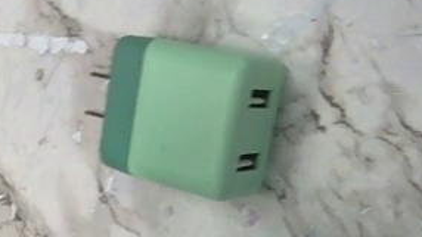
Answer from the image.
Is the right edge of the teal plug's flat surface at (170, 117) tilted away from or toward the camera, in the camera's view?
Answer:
toward the camera
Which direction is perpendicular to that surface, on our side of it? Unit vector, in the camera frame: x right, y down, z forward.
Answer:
(-0.49, 0.00, -0.87)
